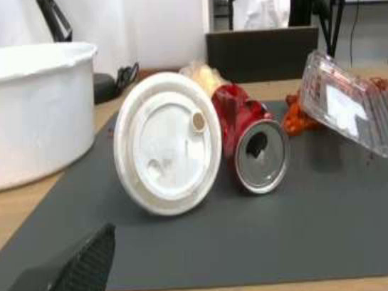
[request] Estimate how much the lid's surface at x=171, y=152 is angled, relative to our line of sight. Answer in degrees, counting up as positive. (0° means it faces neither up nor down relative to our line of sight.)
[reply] -1
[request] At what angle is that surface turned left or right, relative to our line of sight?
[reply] right by 8 degrees
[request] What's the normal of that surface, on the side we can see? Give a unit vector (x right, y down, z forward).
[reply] x=0.21, y=0.00, z=-0.98
